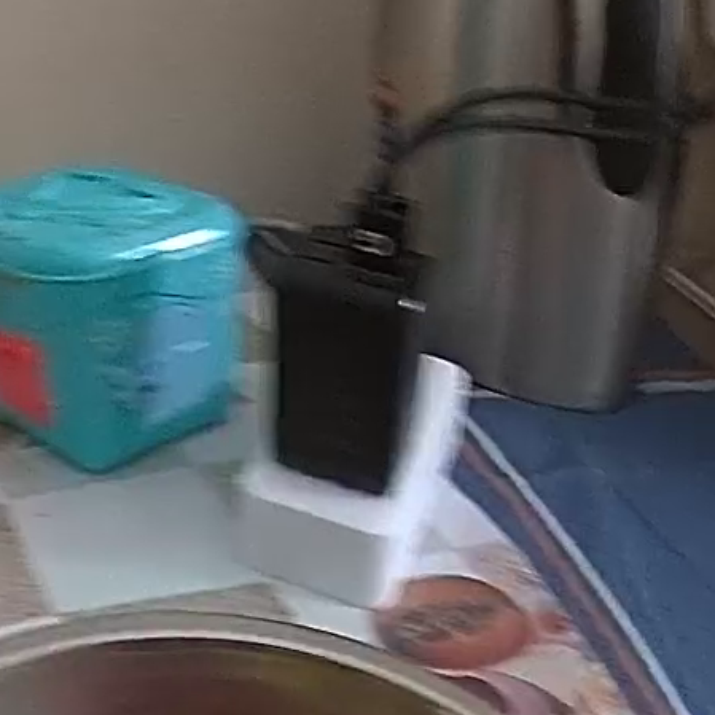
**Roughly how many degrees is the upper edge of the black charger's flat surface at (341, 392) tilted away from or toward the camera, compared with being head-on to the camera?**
Toward the camera by 30 degrees

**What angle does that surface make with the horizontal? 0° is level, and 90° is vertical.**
89 degrees

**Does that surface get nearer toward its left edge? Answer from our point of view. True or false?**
False

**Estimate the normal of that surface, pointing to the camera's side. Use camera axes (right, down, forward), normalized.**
[-0.20, 0.45, -0.87]

